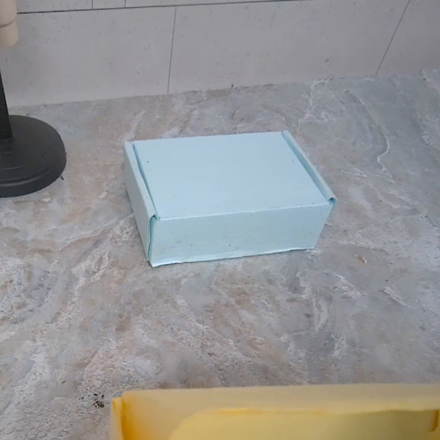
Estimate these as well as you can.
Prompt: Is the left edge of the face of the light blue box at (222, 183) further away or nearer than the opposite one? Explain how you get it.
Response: Normal (right, down, forward): [0.21, -0.78, -0.59]
Result: nearer

